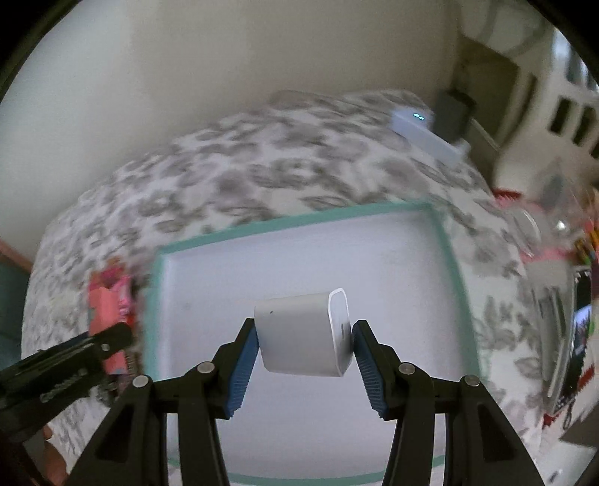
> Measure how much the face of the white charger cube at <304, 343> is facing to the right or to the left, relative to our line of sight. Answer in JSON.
{"direction": "left", "degrees": 25}
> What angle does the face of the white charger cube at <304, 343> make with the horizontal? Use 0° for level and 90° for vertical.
31 deg
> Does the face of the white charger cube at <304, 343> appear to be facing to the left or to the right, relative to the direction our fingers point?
left
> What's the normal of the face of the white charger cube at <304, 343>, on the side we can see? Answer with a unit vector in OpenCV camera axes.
[-0.40, -0.01, -0.92]
